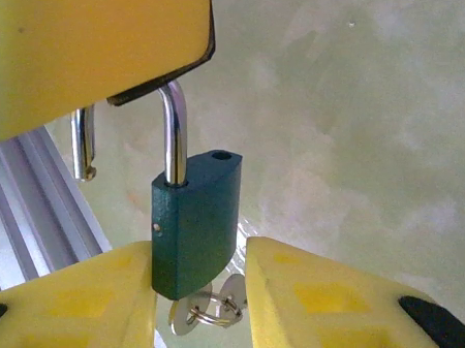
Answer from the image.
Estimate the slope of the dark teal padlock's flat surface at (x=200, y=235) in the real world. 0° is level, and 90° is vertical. 78°
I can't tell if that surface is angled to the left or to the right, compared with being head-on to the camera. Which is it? to the right
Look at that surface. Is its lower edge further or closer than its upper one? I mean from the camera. further
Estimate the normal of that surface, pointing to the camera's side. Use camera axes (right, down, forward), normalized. [0.74, 0.29, -0.60]
